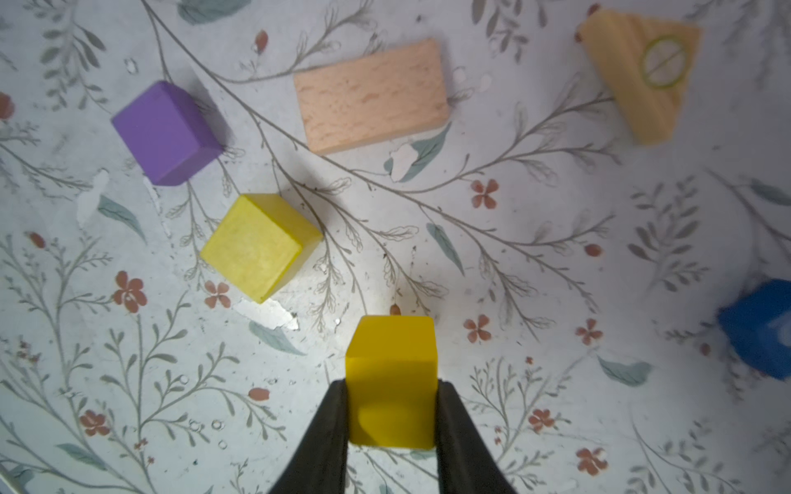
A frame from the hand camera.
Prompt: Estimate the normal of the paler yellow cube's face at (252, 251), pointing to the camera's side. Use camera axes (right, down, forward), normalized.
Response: (-0.02, 0.16, -0.99)

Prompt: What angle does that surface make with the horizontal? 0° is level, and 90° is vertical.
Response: 0 degrees

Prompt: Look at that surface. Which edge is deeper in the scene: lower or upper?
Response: lower

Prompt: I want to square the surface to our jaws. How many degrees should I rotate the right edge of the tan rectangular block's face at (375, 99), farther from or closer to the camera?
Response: turn it 2 degrees farther from the camera

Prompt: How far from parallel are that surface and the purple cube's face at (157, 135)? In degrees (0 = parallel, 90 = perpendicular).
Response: 1 degree

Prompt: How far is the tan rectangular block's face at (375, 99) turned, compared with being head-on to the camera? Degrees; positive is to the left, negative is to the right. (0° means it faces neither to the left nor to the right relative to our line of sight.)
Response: 5

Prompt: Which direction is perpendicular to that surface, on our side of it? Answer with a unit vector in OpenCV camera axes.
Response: (-0.02, 0.18, -0.98)

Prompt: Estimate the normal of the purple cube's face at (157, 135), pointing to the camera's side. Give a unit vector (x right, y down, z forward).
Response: (-0.03, 0.17, -0.99)

